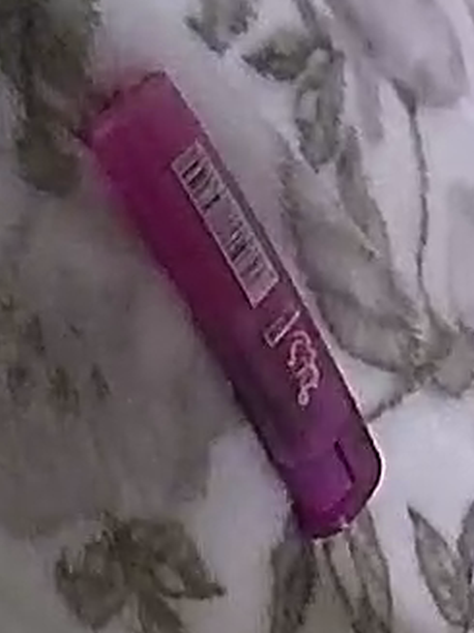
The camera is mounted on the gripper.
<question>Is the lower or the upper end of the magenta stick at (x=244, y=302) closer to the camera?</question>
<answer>The upper end</answer>
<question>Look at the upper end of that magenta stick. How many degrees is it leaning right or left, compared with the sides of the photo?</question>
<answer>30° left</answer>
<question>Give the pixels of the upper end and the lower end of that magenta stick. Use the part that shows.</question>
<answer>(x=113, y=94) and (x=356, y=520)</answer>
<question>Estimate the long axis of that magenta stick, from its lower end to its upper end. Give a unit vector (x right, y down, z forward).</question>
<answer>(-0.51, -0.81, -0.30)</answer>
